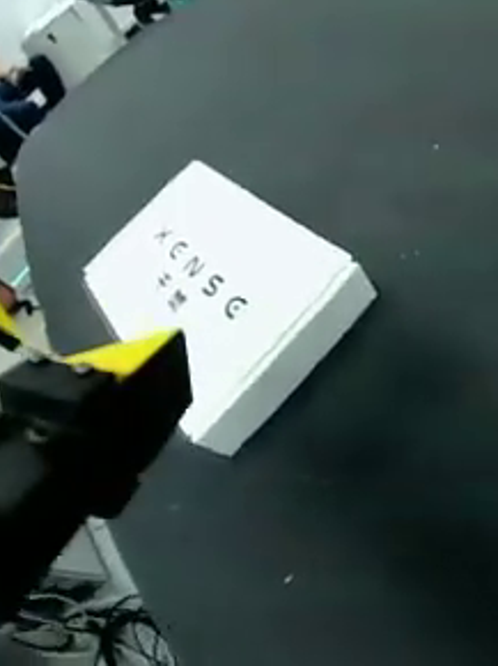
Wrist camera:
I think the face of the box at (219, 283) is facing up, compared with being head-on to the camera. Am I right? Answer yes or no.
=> yes
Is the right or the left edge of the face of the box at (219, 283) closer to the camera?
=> right
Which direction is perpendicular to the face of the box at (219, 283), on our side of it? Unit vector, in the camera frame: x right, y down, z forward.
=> x=-0.50, y=-0.39, z=-0.77
